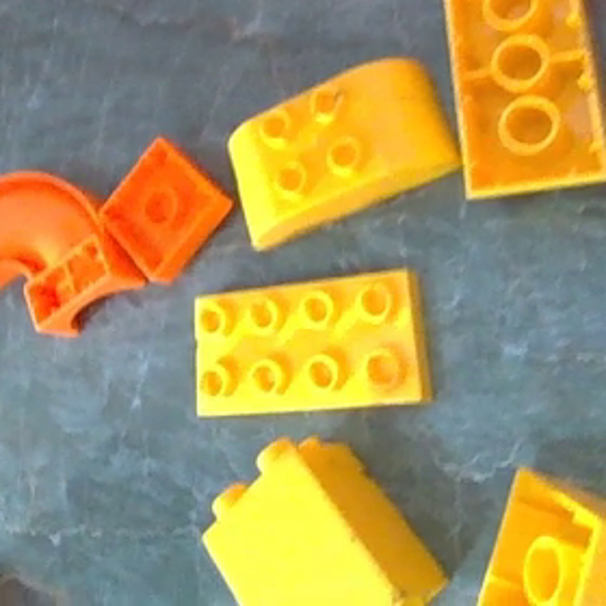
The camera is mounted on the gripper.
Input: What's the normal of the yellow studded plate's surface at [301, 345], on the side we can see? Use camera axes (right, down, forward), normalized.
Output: [-0.43, -0.10, -0.90]
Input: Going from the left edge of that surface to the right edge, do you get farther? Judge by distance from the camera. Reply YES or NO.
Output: NO
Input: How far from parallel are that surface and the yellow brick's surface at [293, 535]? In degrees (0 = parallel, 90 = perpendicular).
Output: 1°
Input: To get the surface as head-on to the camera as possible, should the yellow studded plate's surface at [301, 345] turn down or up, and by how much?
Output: turn it 4° down
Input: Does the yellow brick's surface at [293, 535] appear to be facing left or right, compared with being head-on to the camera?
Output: left
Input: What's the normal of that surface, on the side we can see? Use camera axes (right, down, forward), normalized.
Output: [-0.44, -0.11, -0.89]
